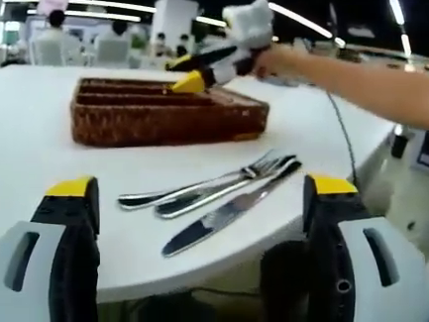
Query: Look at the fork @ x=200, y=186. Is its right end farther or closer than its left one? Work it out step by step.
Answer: Ends: right x=279, y=159; left x=118, y=204
Axis, left to right (right, down, forward): (0.79, -0.18, 0.59)
Result: farther
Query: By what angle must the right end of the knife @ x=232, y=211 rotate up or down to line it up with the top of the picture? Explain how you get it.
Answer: Ends: right x=299, y=161; left x=159, y=249
Result: turn it 32° down
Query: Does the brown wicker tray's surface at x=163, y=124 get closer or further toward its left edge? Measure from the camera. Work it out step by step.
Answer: Normal (right, down, forward): (0.55, 0.40, -0.74)
Result: closer
